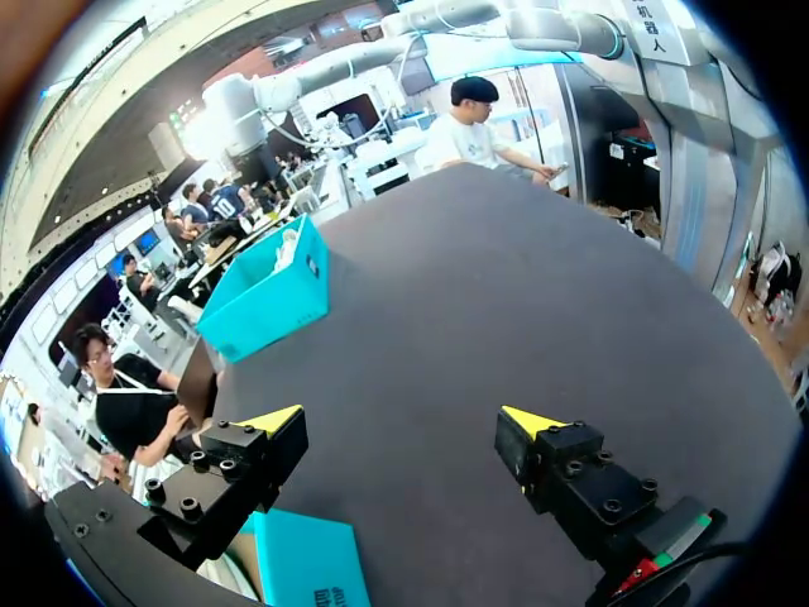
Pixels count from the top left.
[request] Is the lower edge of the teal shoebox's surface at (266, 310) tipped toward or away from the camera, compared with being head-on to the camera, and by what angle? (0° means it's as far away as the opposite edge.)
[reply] away by 37 degrees
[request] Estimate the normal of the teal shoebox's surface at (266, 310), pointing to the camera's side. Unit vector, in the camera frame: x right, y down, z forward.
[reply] [0.26, 0.57, -0.78]
